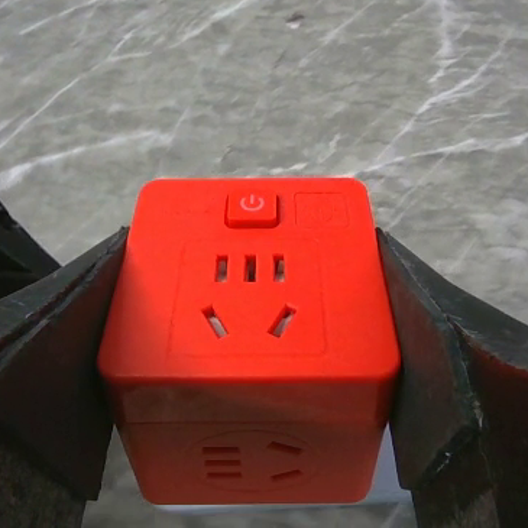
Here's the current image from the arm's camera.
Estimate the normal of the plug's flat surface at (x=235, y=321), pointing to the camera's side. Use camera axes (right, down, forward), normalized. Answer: [-0.02, -0.66, -0.75]
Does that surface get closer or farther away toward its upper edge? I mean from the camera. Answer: Farther away
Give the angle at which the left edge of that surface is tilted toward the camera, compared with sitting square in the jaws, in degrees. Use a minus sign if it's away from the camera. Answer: 0
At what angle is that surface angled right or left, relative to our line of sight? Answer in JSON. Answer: {"direction": "left", "degrees": 4}
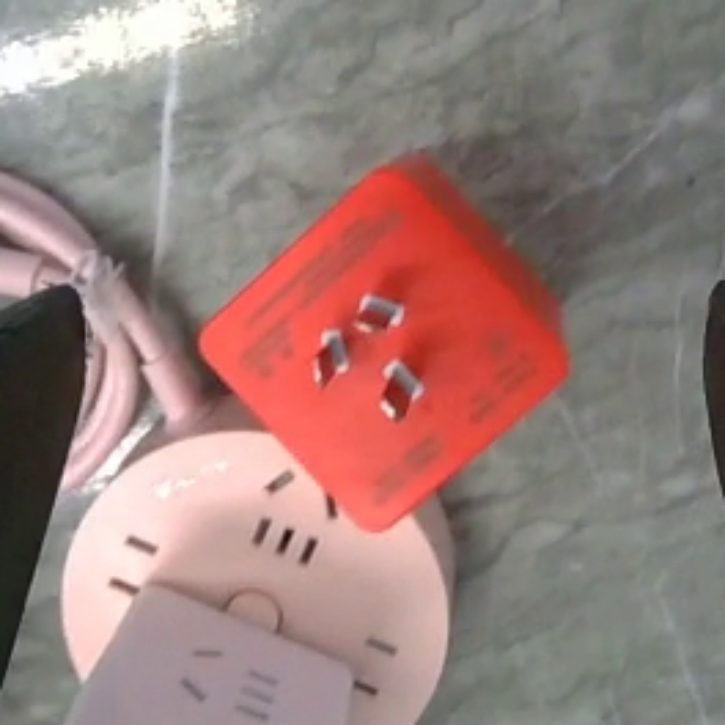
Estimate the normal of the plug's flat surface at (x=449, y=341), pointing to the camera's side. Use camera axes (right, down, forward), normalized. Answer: [-0.15, 0.27, -0.95]
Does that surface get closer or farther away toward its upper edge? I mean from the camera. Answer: Closer
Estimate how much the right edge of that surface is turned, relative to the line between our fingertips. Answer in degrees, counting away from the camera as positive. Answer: -5
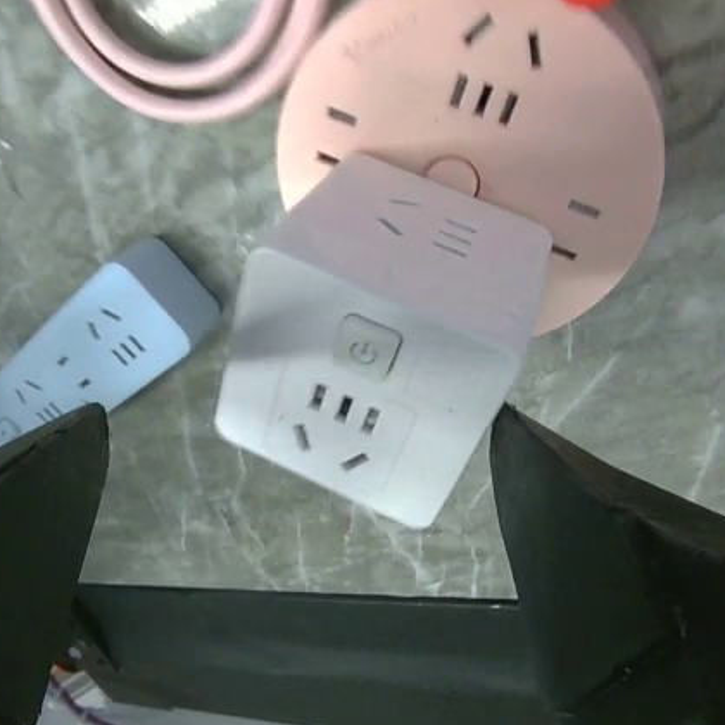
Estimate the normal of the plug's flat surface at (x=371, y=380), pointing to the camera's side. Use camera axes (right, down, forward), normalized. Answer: [-0.31, 0.56, -0.77]
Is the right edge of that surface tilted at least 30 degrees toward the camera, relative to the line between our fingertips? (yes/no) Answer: No
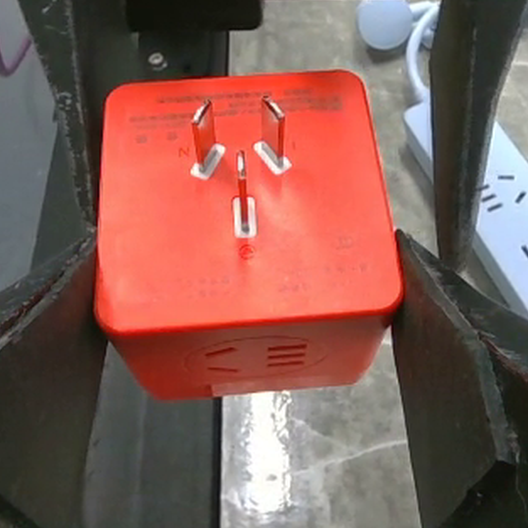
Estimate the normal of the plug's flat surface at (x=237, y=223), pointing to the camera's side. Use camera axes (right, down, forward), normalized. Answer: [-0.02, -0.41, -0.91]
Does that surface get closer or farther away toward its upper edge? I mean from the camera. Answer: Farther away
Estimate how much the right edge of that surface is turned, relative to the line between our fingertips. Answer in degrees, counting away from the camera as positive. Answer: 0
